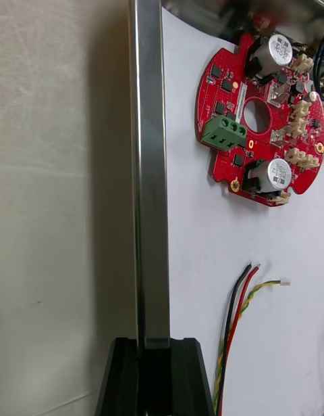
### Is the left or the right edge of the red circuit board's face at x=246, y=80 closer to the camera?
left

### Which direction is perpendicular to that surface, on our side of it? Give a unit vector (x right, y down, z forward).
[0.32, 0.01, -0.95]

